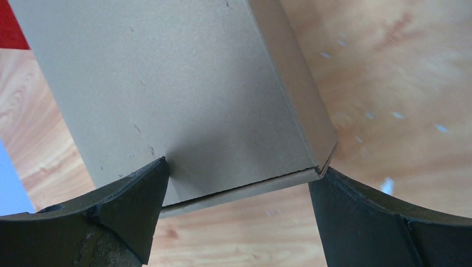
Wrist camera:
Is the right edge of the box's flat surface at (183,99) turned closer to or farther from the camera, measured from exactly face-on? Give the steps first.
Normal (right, down, forward): x=-0.45, y=0.18, z=-0.87
Result: Closer to the camera.
